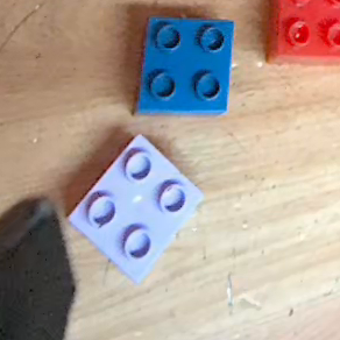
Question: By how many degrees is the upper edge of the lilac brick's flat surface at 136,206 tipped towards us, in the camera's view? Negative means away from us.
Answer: 0

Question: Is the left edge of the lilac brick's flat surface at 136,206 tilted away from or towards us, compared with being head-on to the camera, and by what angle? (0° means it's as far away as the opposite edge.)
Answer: Towards us by 4 degrees.

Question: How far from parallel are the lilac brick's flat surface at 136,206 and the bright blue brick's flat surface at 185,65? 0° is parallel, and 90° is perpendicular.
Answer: 4 degrees.

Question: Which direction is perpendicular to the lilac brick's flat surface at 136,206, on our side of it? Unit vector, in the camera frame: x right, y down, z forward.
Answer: (0.11, -0.03, -0.99)

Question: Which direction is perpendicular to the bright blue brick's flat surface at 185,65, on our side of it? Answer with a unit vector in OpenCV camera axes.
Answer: (0.04, 0.00, -1.00)

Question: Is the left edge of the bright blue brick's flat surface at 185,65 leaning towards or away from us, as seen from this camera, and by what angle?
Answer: Towards us by 3 degrees.

